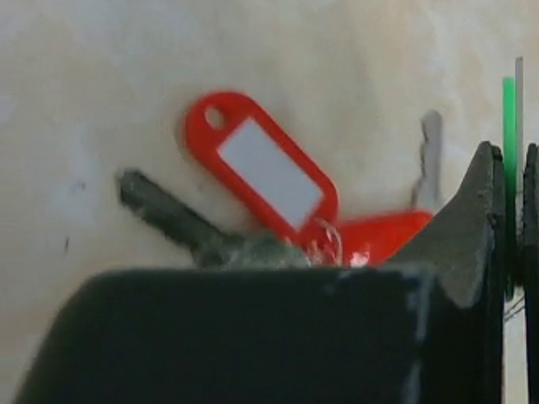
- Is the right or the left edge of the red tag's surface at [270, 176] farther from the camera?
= right
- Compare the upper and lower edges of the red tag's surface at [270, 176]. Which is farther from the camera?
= upper
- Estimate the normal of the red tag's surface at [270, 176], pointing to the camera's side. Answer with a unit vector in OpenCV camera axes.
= [0.45, -0.10, -0.89]
